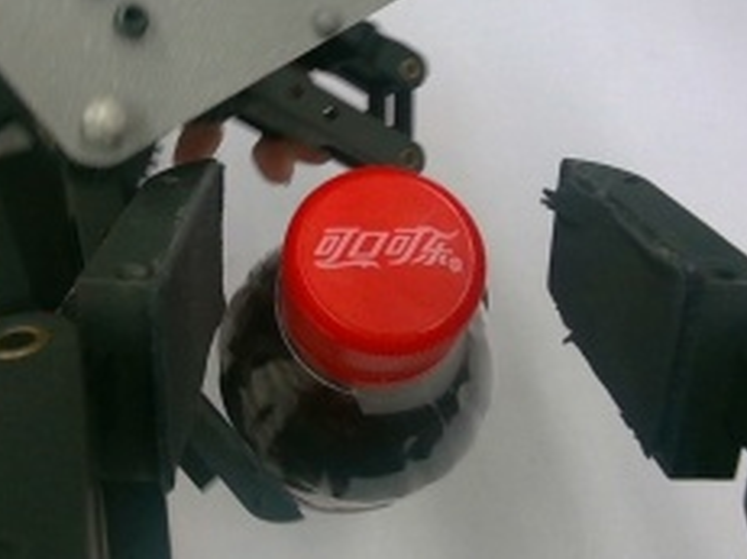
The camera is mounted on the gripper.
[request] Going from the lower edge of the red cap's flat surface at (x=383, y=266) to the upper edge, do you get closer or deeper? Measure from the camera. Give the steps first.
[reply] Normal (right, down, forward): x=0.11, y=-0.23, z=-0.97
Result: Deeper
